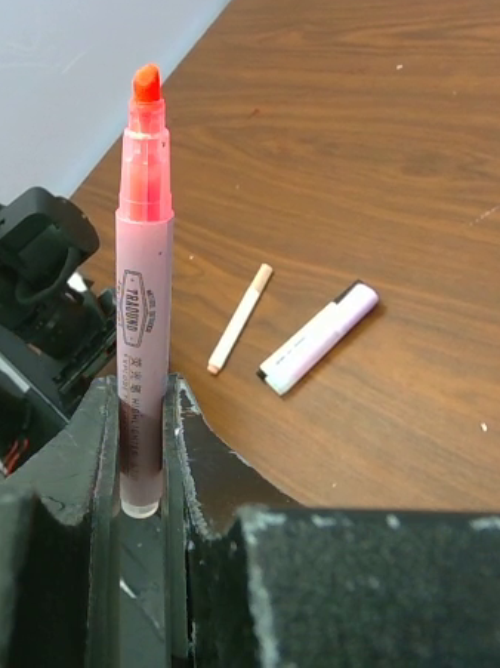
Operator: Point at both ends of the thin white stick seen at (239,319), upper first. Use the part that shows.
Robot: (268,265) and (210,373)
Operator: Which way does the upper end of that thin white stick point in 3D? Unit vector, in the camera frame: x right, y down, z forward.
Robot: x=0.44, y=-0.84, z=0.31
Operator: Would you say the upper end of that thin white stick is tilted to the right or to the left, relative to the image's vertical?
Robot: Right
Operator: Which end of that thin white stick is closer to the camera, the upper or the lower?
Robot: Lower
